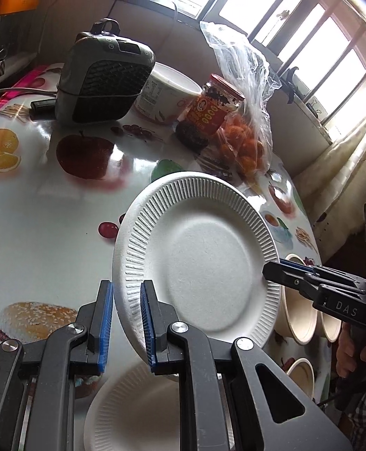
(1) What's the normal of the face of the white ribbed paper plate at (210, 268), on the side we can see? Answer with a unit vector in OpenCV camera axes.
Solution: [0.54, -0.31, -0.78]
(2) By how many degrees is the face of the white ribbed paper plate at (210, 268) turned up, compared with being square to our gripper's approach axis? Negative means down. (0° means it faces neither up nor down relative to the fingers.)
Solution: 33
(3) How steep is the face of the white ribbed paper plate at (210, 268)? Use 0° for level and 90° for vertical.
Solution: 10°
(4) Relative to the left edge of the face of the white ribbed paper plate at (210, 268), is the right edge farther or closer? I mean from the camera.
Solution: Farther
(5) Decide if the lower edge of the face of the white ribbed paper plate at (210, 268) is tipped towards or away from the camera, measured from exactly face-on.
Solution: Towards
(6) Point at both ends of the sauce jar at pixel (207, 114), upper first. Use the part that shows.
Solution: (231, 84) and (183, 144)
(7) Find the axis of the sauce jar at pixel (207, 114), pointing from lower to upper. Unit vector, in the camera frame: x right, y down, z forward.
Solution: [0.58, -0.47, -0.67]
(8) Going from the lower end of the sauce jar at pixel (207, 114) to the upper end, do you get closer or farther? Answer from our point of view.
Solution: Closer
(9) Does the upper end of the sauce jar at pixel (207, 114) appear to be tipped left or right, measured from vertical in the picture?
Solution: Right
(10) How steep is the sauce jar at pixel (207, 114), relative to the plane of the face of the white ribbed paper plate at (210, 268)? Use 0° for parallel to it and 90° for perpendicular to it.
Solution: 79°
